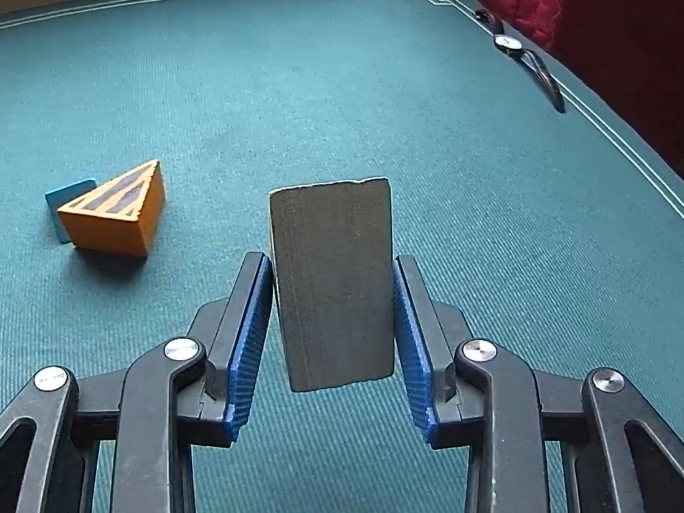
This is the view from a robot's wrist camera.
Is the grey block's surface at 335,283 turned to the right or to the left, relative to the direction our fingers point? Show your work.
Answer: Normal (right, down, forward): [0.20, 0.33, -0.92]
Fingers: [-0.04, -0.49, 0.87]
Result: right
